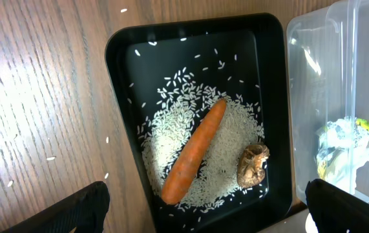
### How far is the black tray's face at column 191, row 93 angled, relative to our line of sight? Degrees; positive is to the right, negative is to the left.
19

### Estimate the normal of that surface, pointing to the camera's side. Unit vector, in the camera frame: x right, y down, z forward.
[0.30, 0.20, -0.93]

